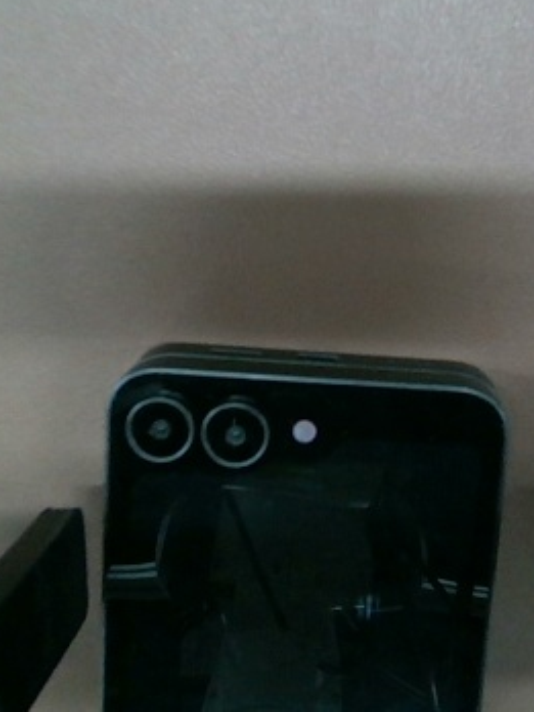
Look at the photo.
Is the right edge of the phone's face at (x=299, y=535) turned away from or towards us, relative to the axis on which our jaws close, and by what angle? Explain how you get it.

Normal (right, down, forward): [-0.11, 0.28, -0.95]
Line between the fingertips: [0.99, -0.01, -0.13]
Result: 1 degree away from us

